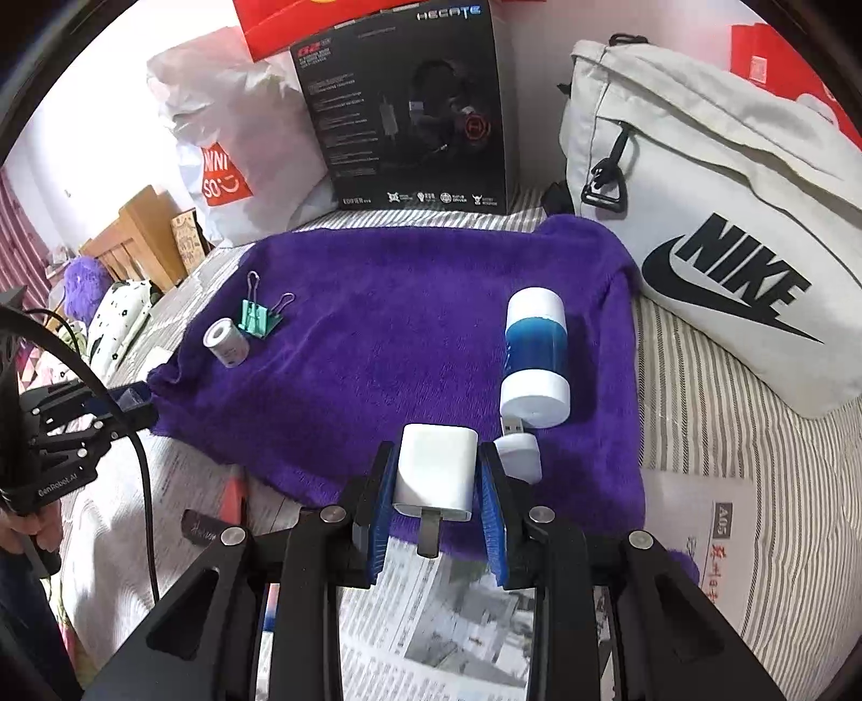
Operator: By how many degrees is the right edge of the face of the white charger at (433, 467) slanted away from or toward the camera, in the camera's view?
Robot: Toward the camera by 8 degrees.
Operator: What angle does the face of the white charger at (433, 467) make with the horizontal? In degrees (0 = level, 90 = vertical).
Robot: 6 degrees.
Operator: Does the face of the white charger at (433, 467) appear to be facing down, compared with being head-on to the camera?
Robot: No.
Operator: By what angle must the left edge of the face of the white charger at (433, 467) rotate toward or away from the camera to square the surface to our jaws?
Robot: Turn it toward the camera by 7 degrees.
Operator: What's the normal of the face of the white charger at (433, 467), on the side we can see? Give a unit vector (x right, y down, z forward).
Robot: (-0.13, -0.53, -0.84)
